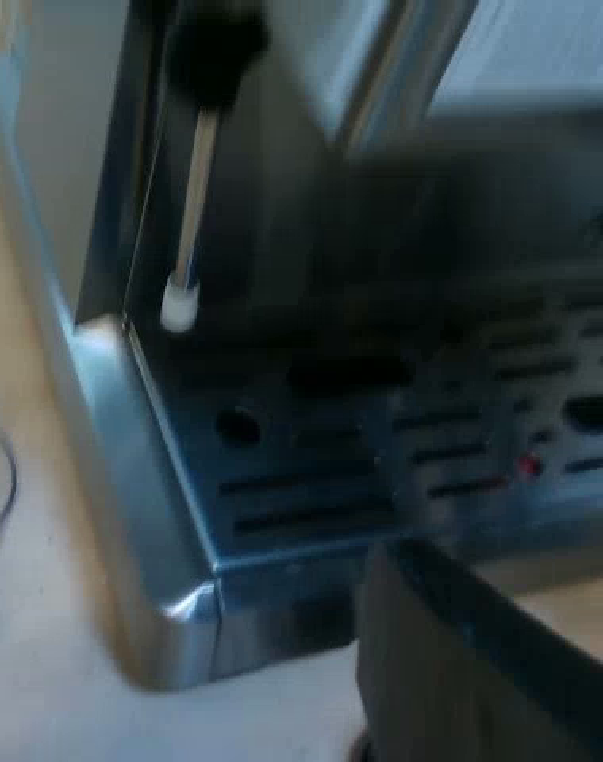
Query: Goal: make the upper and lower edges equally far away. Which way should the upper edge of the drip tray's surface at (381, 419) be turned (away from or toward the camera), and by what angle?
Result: Turn it 37° toward the camera.
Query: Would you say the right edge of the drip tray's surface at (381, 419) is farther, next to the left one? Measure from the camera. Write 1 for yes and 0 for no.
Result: 1
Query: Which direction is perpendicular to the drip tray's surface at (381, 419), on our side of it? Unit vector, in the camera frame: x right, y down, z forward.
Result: (0.32, -0.59, -0.74)
